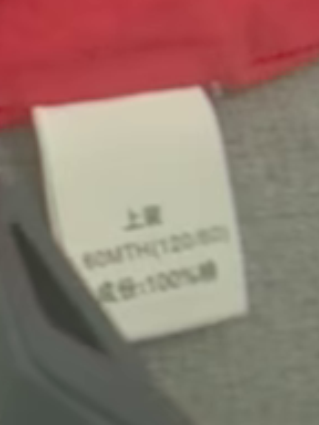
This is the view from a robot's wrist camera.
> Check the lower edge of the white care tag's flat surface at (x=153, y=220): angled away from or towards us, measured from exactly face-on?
Towards us
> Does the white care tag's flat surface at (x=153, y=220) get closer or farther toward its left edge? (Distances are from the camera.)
Closer
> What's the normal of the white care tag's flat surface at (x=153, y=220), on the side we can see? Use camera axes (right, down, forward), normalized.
x=0.60, y=-0.20, z=-0.77
